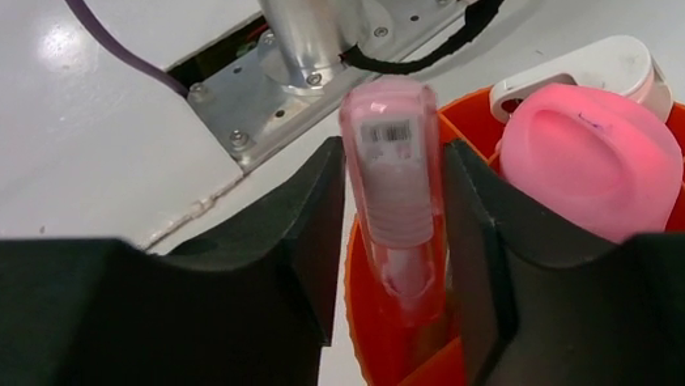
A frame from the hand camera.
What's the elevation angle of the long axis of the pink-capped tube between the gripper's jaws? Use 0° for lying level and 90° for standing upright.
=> 70 degrees.
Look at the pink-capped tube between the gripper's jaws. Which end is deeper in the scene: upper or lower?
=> The lower end.
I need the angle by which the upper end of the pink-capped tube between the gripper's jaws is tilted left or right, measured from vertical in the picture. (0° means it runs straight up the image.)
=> Left by 8 degrees.
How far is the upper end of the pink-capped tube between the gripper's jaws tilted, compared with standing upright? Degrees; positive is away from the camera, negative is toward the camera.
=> 19
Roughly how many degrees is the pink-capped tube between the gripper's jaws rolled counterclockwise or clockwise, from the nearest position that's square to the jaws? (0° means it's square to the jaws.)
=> Counterclockwise by 6 degrees.
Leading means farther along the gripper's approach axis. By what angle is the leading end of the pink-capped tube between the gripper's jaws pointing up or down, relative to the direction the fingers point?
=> Up by 68 degrees.
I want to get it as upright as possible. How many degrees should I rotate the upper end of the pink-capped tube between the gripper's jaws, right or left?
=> Turn it left by 8 degrees.
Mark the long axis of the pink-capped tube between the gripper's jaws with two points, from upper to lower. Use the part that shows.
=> (383, 78) and (416, 326)
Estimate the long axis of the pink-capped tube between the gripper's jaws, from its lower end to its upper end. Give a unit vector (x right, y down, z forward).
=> (-0.16, -0.77, -0.62)
